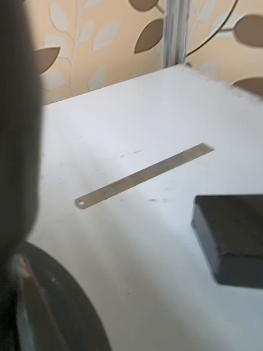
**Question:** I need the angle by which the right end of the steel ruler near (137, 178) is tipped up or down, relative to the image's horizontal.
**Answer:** 24° up

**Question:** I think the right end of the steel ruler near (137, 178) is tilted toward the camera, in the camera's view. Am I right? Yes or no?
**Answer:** No

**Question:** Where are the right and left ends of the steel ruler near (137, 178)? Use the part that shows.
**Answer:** (211, 144) and (75, 206)

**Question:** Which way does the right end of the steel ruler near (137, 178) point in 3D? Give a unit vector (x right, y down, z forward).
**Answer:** (0.78, -0.40, 0.48)

